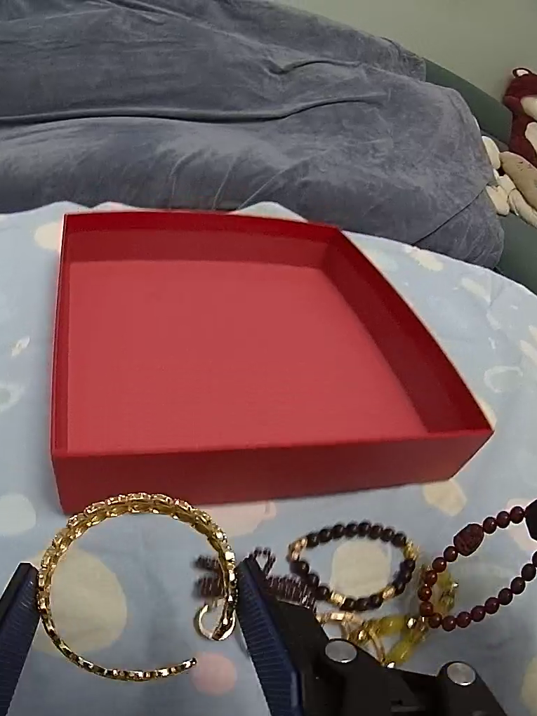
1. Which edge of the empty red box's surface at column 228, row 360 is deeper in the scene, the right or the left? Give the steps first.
Normal (right, down, forward): x=0.26, y=-0.74, z=-0.63
Result: Right.
